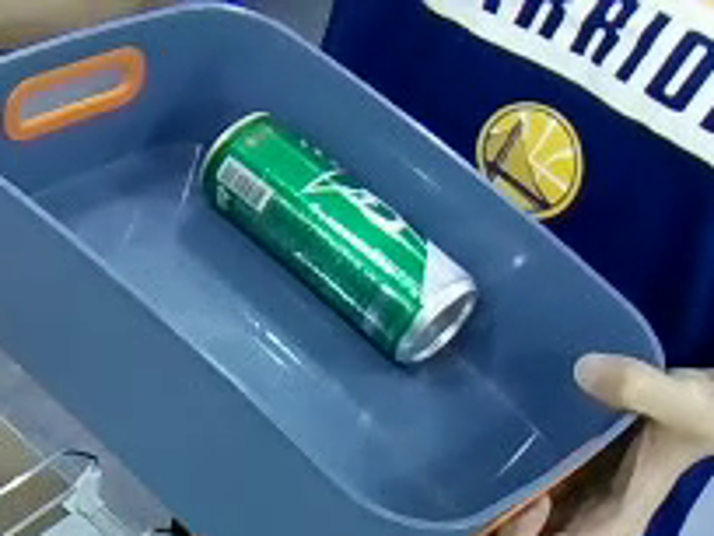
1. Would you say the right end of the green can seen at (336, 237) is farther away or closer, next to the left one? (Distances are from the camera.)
Closer.
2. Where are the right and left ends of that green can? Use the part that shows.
(451, 339) and (217, 141)
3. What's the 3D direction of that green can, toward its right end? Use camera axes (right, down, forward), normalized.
[0.69, 0.62, -0.36]
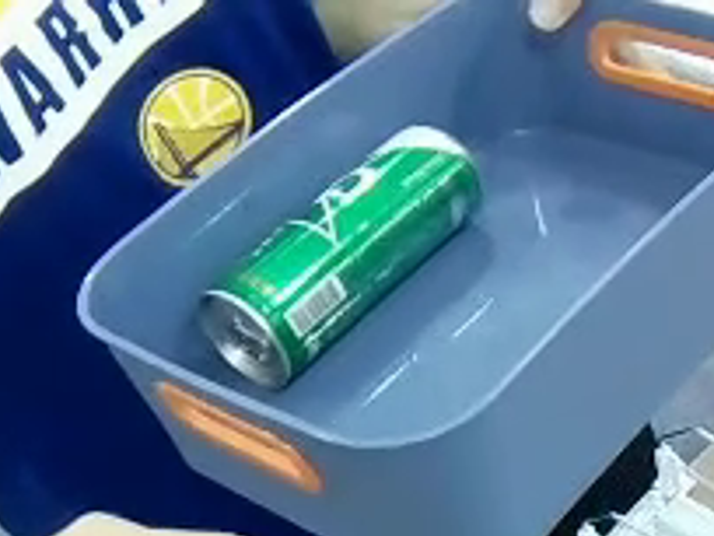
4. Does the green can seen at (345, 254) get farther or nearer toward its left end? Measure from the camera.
Nearer.
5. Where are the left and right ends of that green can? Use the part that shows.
(224, 361) and (470, 153)
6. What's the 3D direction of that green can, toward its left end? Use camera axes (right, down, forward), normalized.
[-0.67, 0.59, -0.44]
